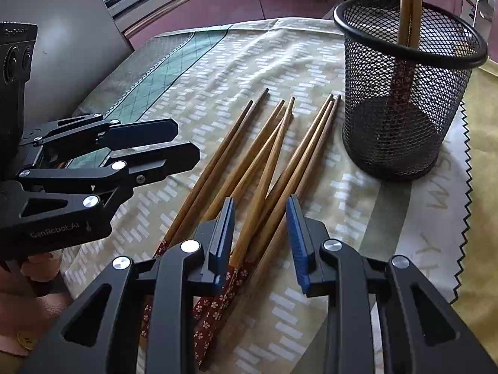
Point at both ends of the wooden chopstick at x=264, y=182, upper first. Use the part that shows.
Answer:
x=293, y=96 and x=234, y=266
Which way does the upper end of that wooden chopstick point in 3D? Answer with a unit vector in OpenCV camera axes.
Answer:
(0.33, -0.84, 0.43)
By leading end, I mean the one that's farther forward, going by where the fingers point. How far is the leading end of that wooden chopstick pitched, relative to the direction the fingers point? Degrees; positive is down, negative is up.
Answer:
-38
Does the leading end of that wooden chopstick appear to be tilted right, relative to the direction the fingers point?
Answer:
Yes.
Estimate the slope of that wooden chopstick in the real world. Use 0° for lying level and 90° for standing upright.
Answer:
3°.
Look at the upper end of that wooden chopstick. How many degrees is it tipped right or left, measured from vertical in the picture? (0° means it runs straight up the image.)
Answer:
Right by 19°.
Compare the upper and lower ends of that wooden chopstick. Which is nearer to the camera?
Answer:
Lower.
